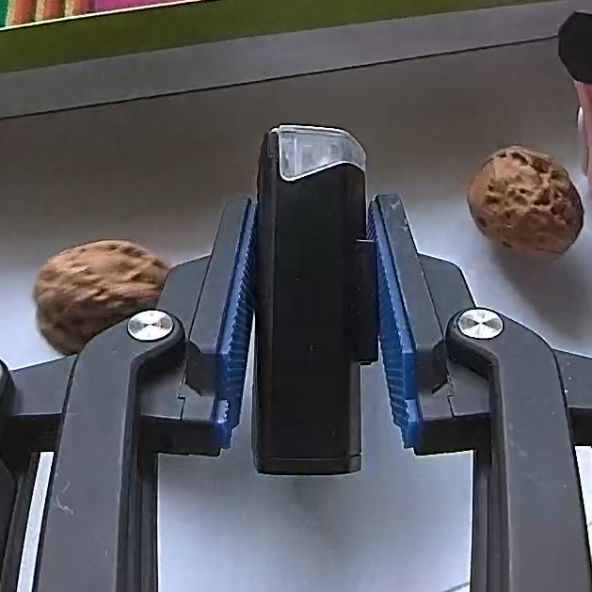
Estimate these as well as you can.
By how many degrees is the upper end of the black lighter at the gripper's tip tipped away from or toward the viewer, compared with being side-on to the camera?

away by 7°

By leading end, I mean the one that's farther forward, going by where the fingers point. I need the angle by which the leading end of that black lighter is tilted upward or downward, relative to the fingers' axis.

up by 45°

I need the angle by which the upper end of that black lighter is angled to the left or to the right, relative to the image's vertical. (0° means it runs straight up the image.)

left by 1°

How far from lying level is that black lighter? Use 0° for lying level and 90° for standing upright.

8°

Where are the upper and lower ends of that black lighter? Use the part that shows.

[310, 127] and [315, 475]

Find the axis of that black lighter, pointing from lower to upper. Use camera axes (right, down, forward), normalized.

(0.00, -0.99, 0.12)

